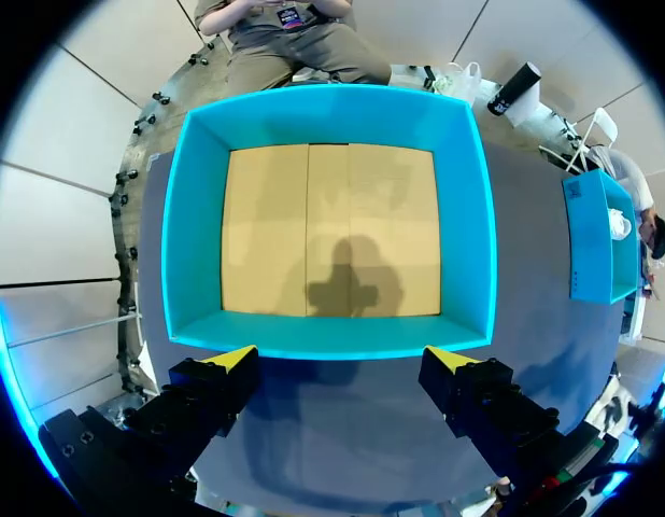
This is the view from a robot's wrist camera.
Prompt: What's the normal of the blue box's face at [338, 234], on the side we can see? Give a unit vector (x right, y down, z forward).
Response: (-0.04, -0.02, -1.00)

